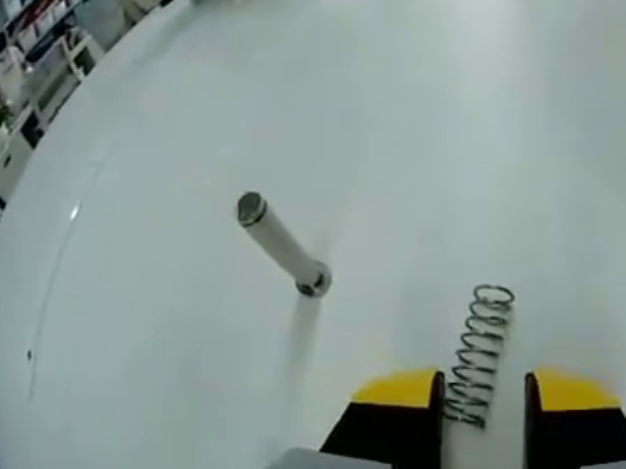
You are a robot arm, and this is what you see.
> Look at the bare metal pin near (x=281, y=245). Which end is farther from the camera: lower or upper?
lower
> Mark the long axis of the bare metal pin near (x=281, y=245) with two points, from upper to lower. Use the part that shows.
(x=240, y=197) and (x=326, y=291)
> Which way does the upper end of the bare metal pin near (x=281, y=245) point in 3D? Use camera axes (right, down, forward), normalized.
x=-0.39, y=-0.50, z=-0.78
